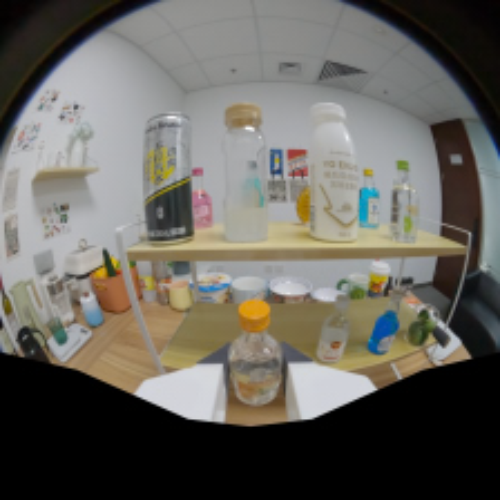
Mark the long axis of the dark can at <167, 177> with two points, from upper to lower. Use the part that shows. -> <166, 113> and <174, 242>
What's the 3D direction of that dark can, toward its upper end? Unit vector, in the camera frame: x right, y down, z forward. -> x=-0.07, y=-0.96, z=-0.27
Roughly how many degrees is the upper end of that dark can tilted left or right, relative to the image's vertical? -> 4 degrees left
